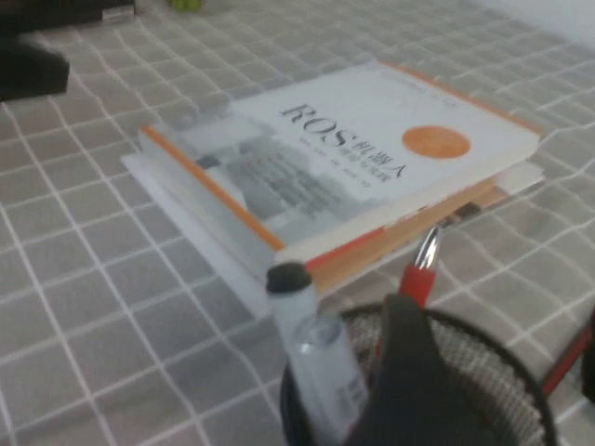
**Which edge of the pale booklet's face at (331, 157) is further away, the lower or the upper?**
the upper edge

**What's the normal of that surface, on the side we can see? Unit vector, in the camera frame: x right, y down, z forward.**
(0.04, -0.79, -0.61)

